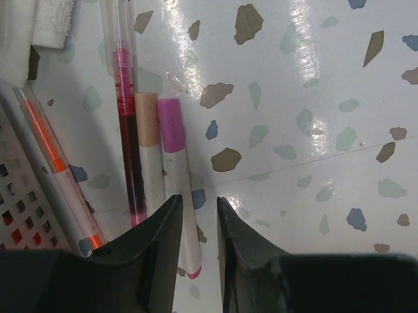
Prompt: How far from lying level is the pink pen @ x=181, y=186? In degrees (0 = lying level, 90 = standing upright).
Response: 0°

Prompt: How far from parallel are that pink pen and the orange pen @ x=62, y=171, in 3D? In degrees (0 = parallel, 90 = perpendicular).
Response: 11°

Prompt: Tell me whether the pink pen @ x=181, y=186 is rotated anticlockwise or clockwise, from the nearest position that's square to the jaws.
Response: Anticlockwise

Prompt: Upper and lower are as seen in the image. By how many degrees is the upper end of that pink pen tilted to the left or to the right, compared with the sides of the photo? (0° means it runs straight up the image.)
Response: Left by 9°

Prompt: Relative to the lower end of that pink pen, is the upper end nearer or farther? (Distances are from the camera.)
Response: Nearer

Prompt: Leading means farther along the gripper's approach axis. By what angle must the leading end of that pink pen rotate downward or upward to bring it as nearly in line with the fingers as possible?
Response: Turn it down by 60°

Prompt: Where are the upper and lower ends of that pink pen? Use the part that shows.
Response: x=167, y=98 and x=196, y=278

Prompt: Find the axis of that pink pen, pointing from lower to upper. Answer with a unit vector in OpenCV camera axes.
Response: [-0.12, -0.95, -0.30]

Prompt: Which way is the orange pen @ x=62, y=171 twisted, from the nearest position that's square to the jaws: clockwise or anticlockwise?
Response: Anticlockwise

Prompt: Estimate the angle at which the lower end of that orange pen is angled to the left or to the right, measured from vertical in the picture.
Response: Right by 26°

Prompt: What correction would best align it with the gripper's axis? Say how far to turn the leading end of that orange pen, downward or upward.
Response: Turn it down by 57°

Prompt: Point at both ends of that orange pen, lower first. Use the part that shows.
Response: x=99, y=247 and x=20, y=86

